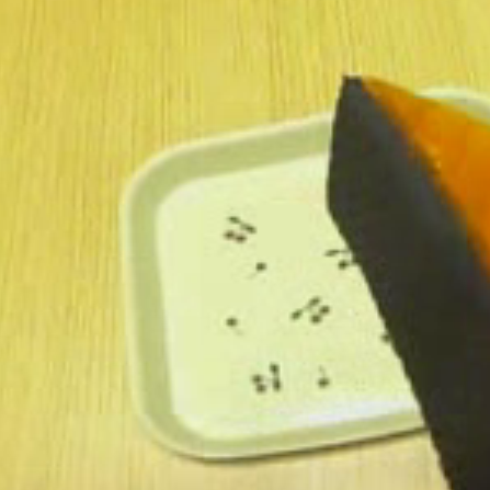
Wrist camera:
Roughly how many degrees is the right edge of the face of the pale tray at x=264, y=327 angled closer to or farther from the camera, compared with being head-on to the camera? 12° closer.
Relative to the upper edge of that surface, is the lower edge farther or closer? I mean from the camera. Closer.
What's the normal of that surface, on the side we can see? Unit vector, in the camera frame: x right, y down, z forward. [-0.22, -0.34, -0.92]
